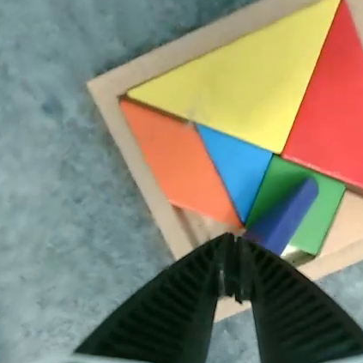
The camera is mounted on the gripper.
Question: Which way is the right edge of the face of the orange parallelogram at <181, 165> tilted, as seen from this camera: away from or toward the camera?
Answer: Toward the camera.

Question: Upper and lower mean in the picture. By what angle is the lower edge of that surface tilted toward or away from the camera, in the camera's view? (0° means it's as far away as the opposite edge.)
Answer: Away from the camera by 10 degrees.

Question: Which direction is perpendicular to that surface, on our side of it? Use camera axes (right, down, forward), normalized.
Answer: [-0.17, 0.21, -0.96]

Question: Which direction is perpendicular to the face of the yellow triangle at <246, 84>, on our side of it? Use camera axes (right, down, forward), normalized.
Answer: [-0.16, 0.19, -0.97]

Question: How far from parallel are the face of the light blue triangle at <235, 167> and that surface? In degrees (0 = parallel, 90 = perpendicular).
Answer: 0 degrees.

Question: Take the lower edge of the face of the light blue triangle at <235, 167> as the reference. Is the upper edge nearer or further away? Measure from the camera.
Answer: Nearer.

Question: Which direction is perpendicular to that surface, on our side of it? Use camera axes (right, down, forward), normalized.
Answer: [-0.16, 0.19, -0.97]

